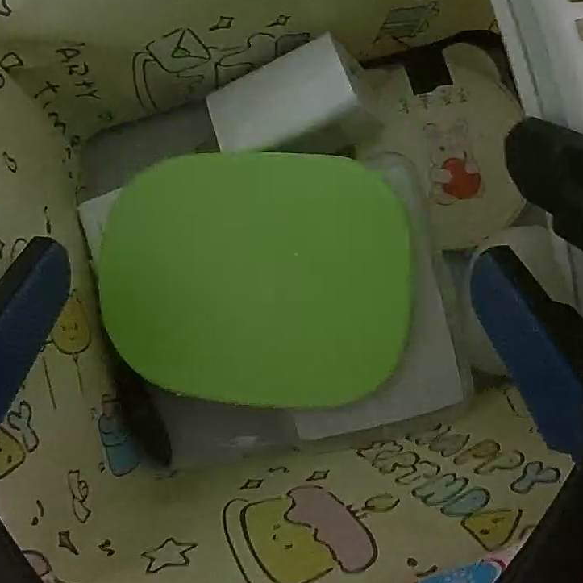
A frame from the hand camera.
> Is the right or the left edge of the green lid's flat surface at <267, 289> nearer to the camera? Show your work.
Normal (right, down, forward): x=-0.09, y=0.09, z=-0.99
Result: right
